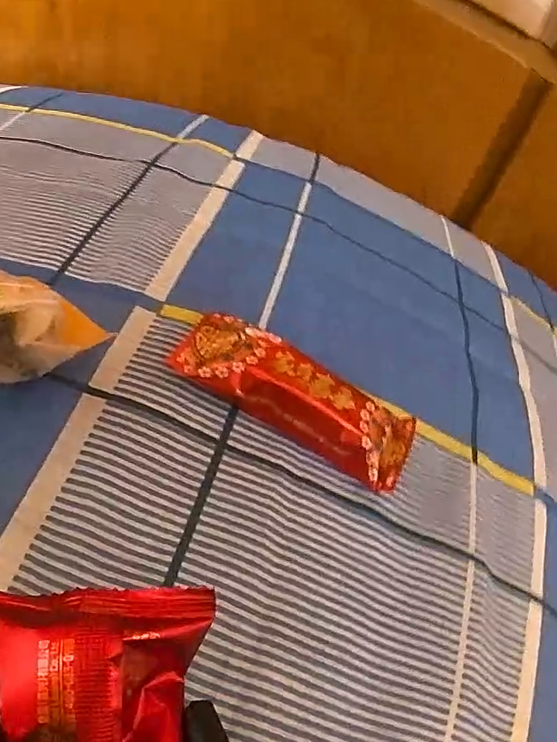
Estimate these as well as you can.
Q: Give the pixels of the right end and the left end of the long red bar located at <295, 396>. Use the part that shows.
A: <405, 470> and <179, 332>
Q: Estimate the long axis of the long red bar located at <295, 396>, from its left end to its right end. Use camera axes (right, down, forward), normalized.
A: (0.87, 0.49, -0.05)
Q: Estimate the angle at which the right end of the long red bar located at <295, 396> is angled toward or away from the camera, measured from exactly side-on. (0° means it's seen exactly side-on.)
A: 0°
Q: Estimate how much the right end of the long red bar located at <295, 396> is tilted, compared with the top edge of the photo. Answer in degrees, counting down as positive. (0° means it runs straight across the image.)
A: 31
